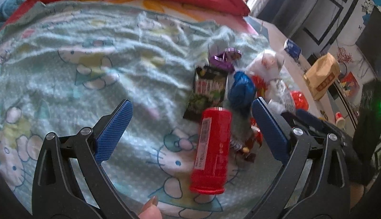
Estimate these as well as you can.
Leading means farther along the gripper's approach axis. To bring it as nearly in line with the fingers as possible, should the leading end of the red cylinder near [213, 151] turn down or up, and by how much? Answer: turn it down by 33°
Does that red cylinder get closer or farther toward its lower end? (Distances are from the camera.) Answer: closer
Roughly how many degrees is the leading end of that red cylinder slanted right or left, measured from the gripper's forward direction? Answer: right by 12°
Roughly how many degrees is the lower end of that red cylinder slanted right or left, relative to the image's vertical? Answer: left by 8°
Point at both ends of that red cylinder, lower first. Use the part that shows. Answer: [206, 195] and [218, 107]
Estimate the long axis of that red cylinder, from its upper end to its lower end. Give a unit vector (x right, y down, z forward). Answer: [-0.17, 0.91, -0.39]
